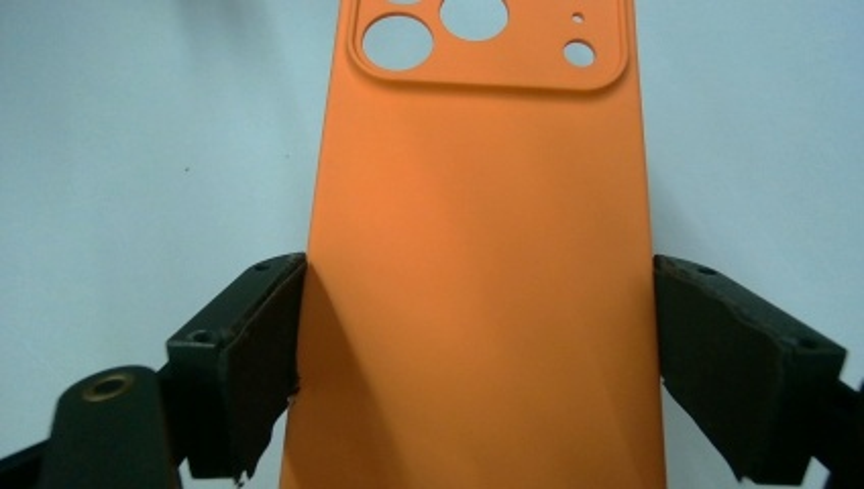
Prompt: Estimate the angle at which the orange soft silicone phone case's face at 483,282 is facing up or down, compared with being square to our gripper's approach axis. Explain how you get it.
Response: Normal (right, down, forward): x=-0.01, y=-0.23, z=-0.97
Fingers: x=0.00, y=-0.31, z=0.95
Result: 31 deg up.

